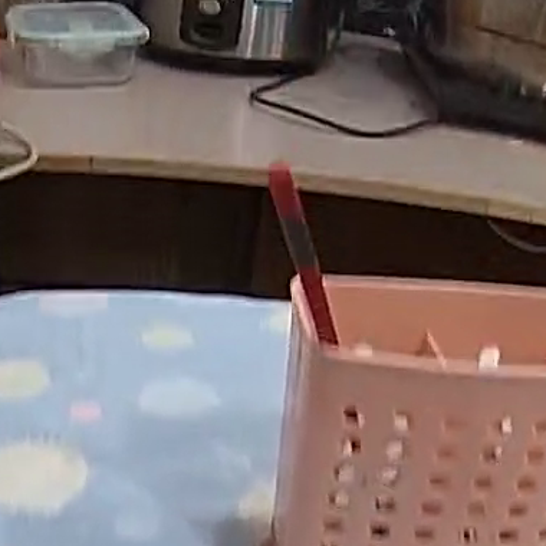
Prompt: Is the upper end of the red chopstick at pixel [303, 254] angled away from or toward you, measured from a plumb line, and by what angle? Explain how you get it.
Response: Ends: upper [274, 162]; lower [331, 346]
Axis, lower to upper (right, down, forward): [-0.24, -0.72, -0.65]
Up: [0.10, -0.89, -0.45]
Result: 17 deg toward

